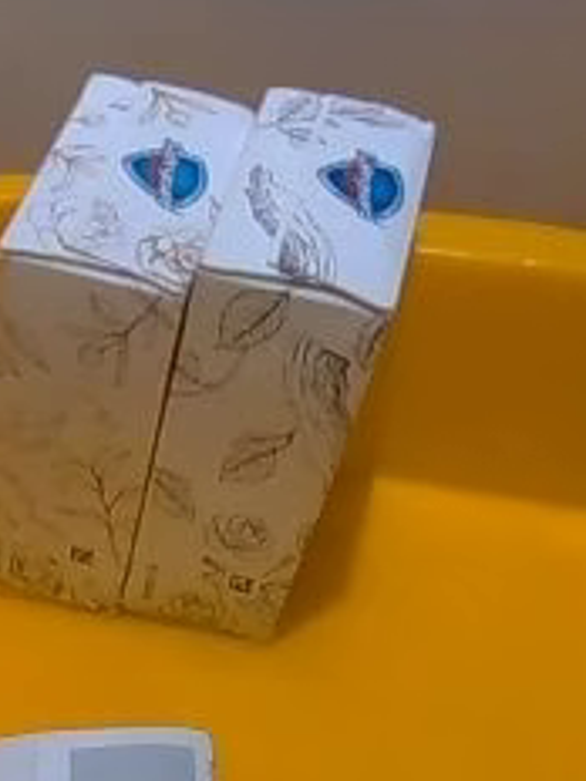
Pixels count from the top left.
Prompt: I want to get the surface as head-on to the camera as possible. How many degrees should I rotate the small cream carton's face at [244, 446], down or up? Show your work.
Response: Normal (right, down, forward): [-0.15, 0.64, -0.76]
Result: turn it up by 42°

